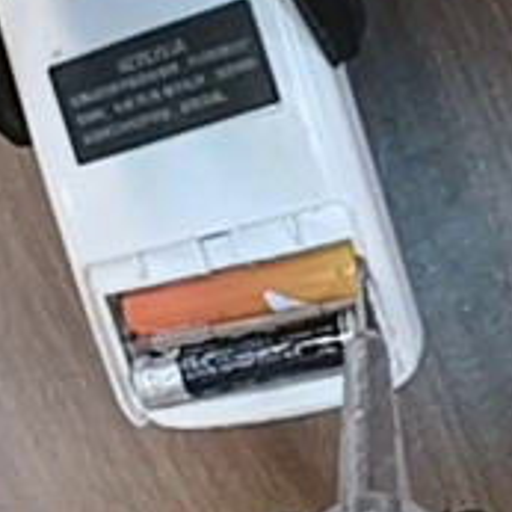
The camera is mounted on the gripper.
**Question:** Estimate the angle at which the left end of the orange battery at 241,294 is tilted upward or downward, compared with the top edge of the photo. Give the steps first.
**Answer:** Ends: left 122,318; right 359,269
Result: Down by 12°

